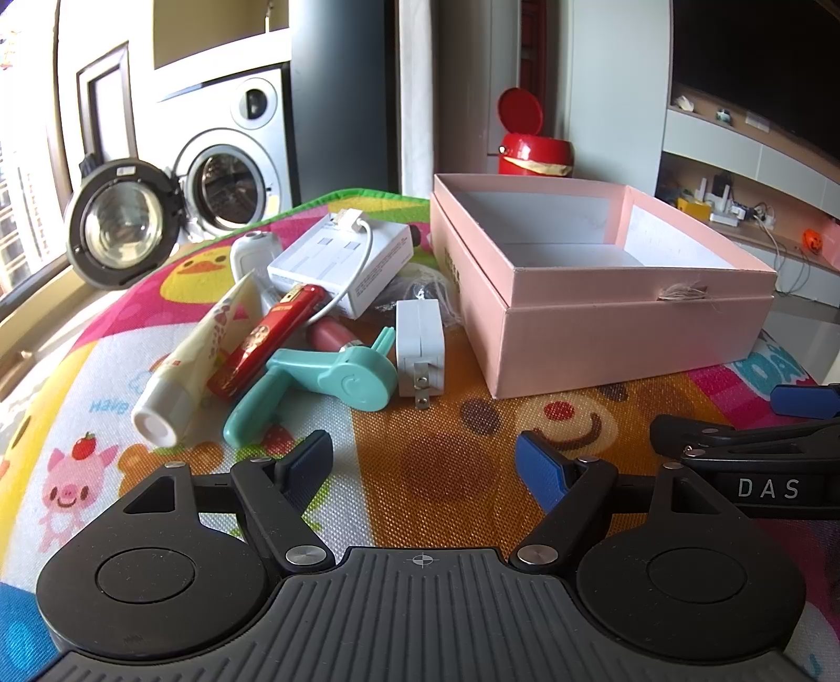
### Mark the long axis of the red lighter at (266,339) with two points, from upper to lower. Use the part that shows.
(318,283) and (216,396)

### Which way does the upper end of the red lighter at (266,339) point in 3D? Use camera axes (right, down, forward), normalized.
(0.50, -0.70, 0.51)

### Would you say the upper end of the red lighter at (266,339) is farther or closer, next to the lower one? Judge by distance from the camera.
Farther.

